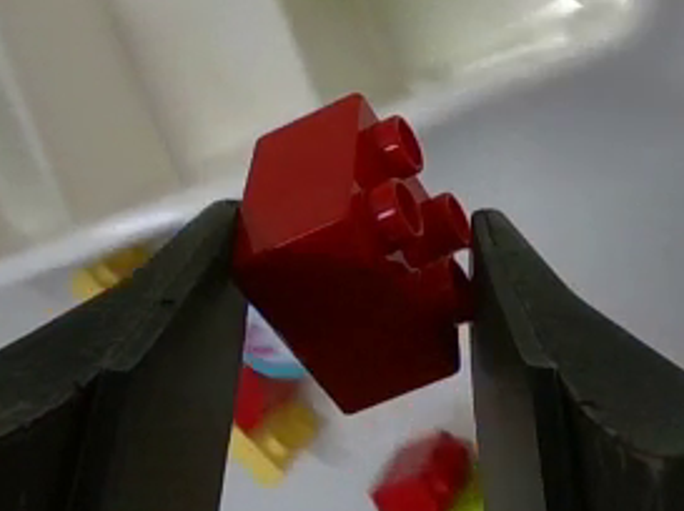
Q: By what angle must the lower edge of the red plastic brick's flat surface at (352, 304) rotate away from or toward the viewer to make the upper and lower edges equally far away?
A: turn it toward the viewer by 48°
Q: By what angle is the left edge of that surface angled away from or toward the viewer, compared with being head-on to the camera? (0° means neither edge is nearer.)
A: toward by 3°
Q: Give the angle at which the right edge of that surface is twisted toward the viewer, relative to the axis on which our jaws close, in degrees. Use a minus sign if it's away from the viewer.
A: -4
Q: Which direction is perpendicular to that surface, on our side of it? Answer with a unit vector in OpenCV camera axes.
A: x=0.03, y=0.71, z=-0.71
